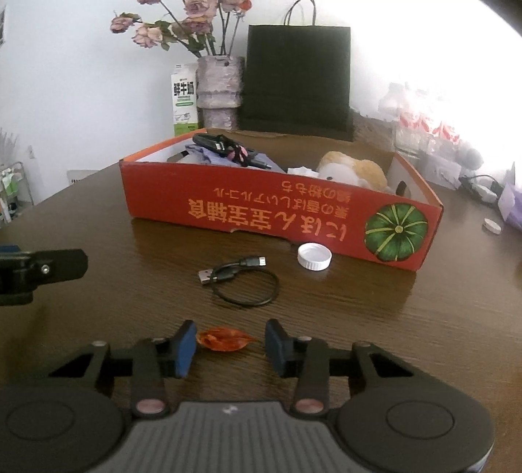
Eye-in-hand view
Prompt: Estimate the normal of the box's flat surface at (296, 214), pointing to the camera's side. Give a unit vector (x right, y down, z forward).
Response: [-0.27, 0.53, -0.81]

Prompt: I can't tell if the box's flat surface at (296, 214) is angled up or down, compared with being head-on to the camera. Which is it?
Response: Down

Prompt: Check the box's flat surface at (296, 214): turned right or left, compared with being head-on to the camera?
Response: Left

